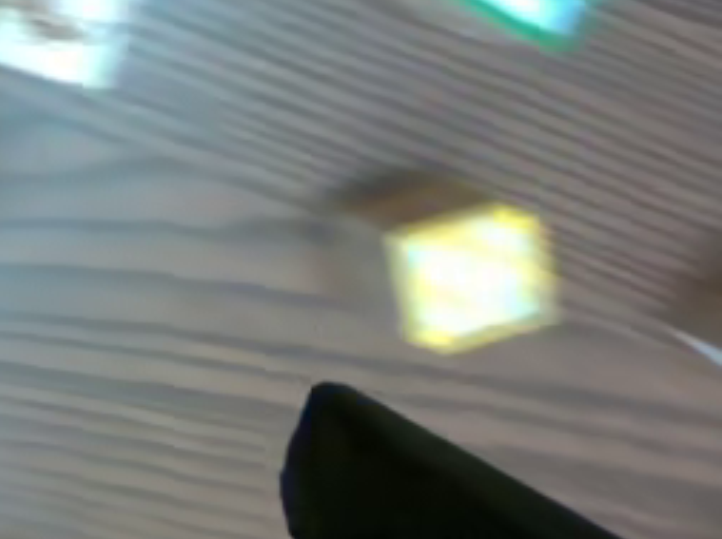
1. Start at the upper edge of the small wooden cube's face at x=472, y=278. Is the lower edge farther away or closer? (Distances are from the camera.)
farther away
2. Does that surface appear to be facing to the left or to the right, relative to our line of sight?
to the right
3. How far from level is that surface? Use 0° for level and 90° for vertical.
5 degrees
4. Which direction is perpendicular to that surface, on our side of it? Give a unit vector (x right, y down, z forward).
(0.43, 0.37, -0.82)
